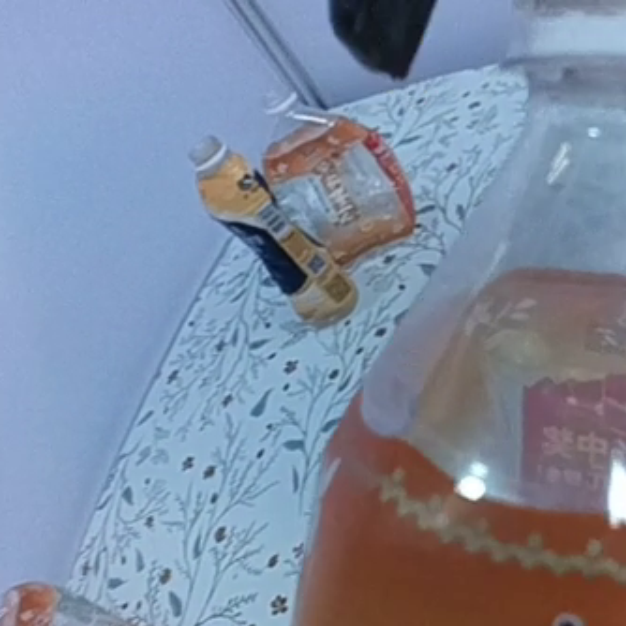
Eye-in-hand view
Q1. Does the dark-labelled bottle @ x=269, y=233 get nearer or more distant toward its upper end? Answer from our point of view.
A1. Nearer.

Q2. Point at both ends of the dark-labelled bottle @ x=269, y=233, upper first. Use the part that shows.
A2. x=195, y=147 and x=343, y=317

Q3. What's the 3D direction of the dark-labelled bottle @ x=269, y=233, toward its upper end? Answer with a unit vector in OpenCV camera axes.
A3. (-0.57, -0.61, -0.56)

